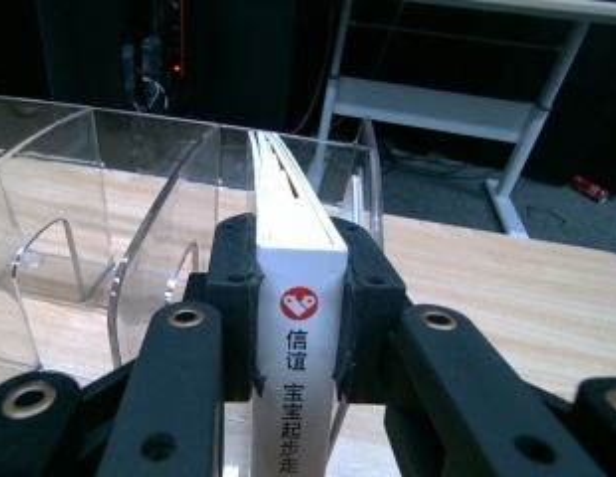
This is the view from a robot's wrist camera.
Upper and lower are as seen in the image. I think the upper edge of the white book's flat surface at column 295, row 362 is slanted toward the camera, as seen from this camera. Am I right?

Yes.

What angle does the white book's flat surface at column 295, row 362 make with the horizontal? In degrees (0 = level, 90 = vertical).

73 deg.

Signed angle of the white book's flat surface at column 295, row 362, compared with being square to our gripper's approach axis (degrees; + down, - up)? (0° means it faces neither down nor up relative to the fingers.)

0

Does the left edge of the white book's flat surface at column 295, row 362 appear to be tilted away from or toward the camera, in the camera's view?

Toward.

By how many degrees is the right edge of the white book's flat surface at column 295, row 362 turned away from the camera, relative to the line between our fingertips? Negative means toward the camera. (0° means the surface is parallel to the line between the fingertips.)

1

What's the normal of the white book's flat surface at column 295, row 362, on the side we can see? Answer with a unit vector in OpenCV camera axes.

[0.15, 0.31, -0.94]

